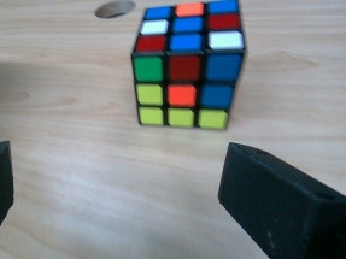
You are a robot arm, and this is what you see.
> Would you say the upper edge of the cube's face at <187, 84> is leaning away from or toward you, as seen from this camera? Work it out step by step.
Normal (right, down, forward): x=-0.10, y=0.72, z=-0.68
Result: toward me
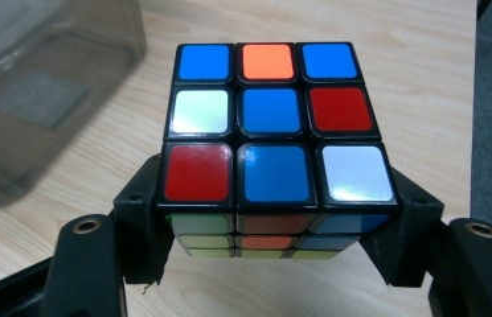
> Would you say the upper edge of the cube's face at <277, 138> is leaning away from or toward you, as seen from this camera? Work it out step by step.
Normal (right, down, forward): x=0.01, y=-0.47, z=-0.88
Result: away from me
